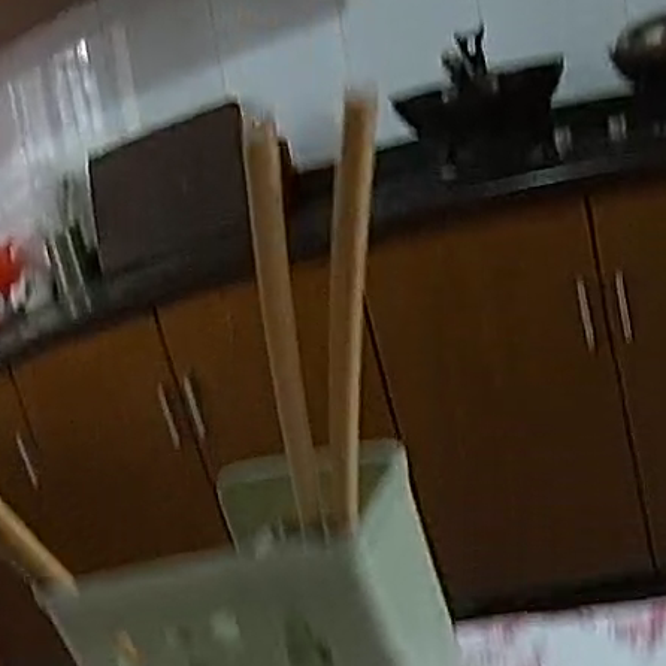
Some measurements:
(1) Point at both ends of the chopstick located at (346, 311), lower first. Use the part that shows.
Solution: (348, 532) and (361, 93)
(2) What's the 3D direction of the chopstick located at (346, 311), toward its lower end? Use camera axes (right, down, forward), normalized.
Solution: x=0.01, y=0.80, z=0.60
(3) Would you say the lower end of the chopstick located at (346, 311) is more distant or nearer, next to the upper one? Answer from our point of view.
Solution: more distant
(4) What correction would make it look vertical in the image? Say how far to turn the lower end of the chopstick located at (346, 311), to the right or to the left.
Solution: turn it to the right by 2 deg
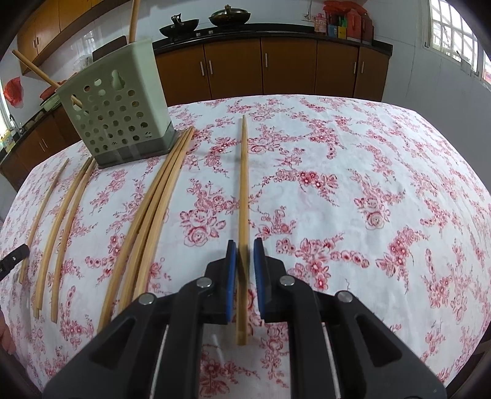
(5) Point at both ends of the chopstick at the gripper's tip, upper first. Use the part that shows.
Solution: (245, 115) and (242, 345)
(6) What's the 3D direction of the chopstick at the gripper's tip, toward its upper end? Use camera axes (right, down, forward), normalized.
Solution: x=0.01, y=-0.77, z=0.63
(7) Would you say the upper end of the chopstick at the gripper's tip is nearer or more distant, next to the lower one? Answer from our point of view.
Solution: more distant
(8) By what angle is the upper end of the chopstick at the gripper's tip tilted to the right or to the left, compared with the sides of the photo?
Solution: to the right by 1 deg
